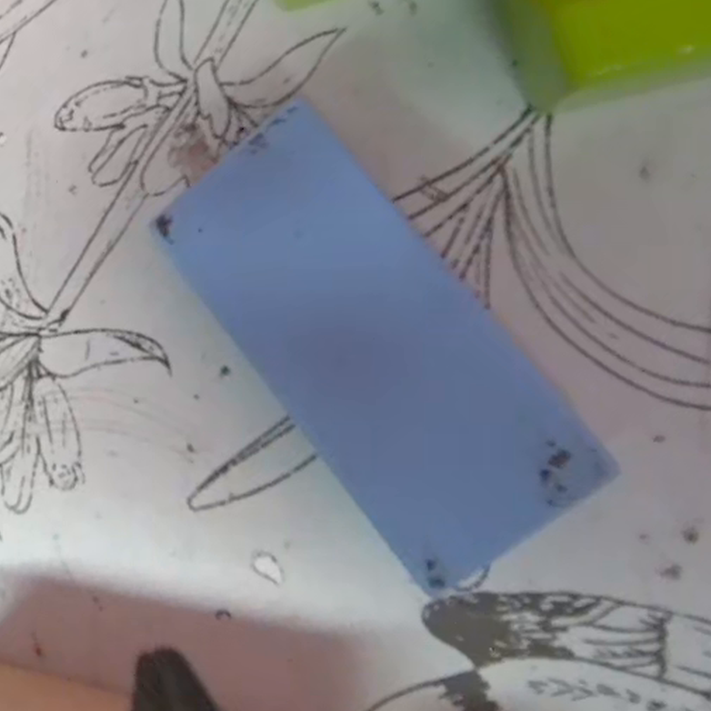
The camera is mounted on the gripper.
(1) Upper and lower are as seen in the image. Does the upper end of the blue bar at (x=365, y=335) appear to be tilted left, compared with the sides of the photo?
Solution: Yep
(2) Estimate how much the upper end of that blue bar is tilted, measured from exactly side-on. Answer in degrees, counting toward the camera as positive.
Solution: 5
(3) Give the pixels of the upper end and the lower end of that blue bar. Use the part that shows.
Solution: (x=225, y=154) and (x=529, y=548)
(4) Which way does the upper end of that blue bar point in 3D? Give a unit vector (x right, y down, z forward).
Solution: x=-0.60, y=-0.80, z=-0.08
